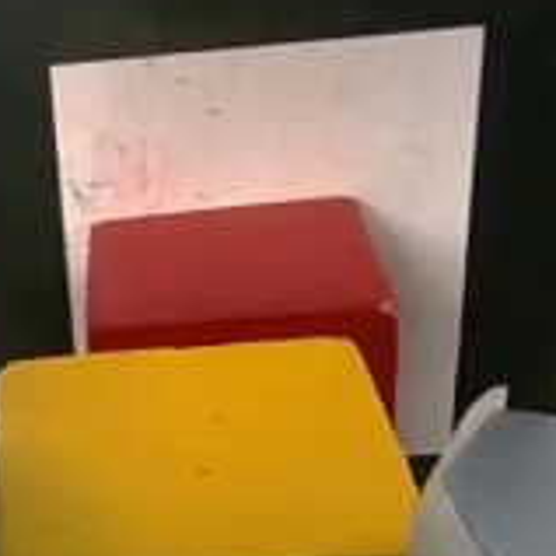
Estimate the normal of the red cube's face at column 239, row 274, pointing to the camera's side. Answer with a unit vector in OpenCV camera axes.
x=-0.03, y=-0.91, z=-0.42
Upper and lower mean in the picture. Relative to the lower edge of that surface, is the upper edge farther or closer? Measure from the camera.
farther
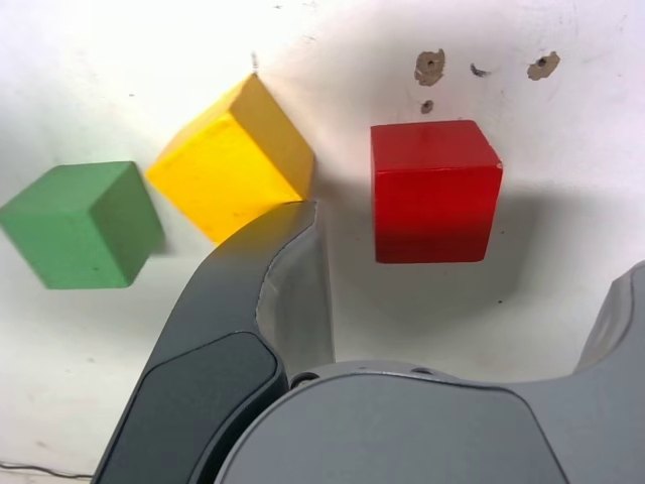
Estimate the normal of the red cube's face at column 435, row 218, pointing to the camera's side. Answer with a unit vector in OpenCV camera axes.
x=-0.06, y=0.60, z=-0.79
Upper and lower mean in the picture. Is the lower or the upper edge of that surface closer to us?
the upper edge
